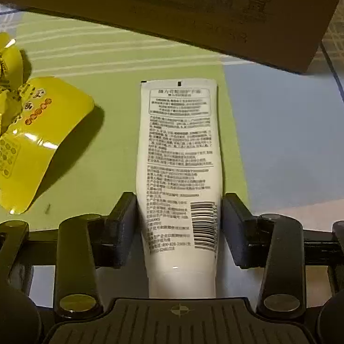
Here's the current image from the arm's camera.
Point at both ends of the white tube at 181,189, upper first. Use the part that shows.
178,78 and 185,299
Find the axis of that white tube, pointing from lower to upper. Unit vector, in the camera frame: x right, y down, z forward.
x=-0.02, y=-0.89, z=0.46
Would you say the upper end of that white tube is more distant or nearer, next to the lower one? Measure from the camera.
More distant.
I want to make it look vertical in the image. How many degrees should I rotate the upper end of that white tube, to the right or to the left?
Turn it 2 degrees to the right.
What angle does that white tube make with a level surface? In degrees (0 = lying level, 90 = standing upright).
6 degrees.
